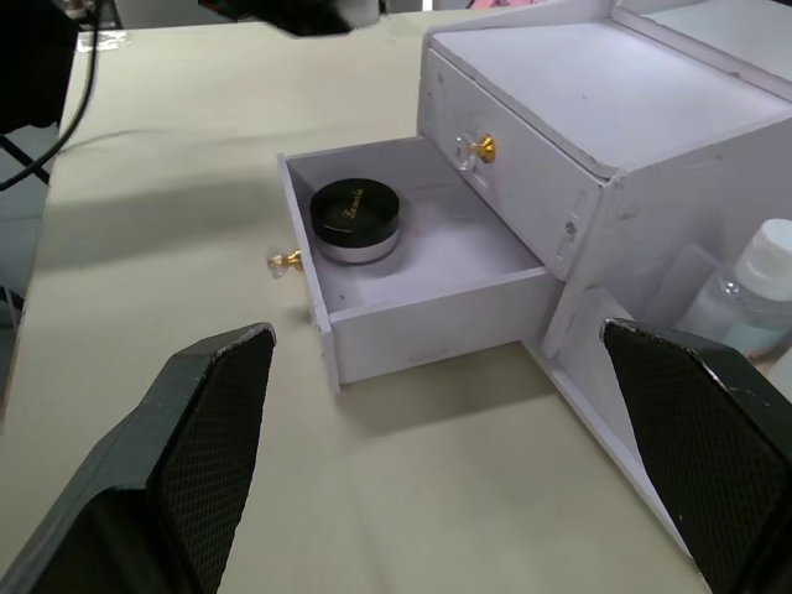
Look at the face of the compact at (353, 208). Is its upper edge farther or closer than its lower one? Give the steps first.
Normal (right, down, forward): x=0.05, y=-0.63, z=-0.78
Result: Farther
